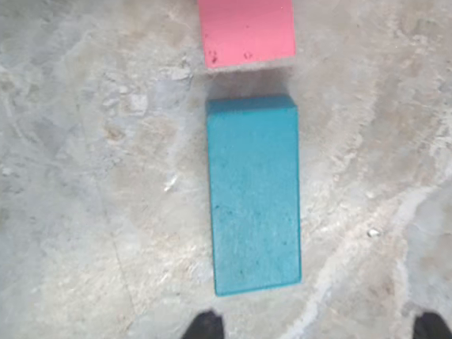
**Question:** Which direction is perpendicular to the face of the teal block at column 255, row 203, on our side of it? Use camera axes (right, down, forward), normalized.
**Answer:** (0.08, 0.38, -0.92)

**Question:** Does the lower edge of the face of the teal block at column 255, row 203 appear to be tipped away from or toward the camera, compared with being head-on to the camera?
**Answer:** Away.

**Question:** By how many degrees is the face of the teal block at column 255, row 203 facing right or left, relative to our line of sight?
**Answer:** 8 deg right.

